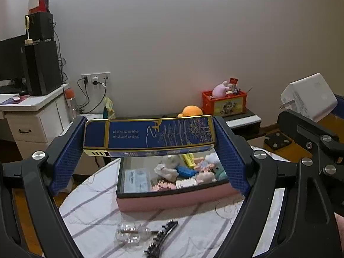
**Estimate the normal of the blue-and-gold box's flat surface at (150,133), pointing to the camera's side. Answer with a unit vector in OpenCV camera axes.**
(0.09, -0.29, -0.95)

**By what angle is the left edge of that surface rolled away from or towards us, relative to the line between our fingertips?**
3 degrees away from us

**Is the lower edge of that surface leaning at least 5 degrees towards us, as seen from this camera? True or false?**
true

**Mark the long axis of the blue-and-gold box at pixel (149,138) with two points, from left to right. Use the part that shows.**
(83,137) and (214,132)

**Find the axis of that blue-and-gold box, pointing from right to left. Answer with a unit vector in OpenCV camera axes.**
(-0.99, 0.06, -0.10)

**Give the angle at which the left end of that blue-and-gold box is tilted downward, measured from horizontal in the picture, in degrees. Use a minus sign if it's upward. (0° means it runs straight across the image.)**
2

